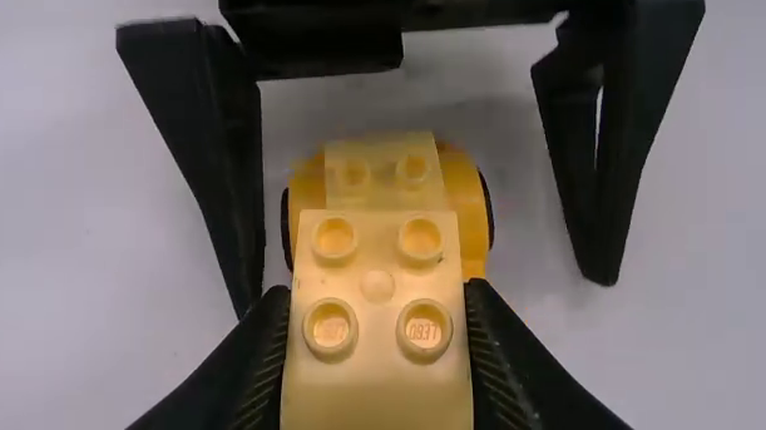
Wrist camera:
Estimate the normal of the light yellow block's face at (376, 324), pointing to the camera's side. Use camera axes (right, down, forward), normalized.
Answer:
[-0.03, -0.48, -0.88]
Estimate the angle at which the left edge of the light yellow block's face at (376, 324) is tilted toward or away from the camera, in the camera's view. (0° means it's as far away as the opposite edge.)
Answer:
3 degrees away from the camera
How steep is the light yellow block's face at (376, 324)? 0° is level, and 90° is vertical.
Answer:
2 degrees
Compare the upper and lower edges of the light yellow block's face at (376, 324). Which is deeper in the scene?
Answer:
the upper edge
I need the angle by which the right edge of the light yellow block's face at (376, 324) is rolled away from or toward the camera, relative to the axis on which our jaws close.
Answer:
2 degrees toward the camera
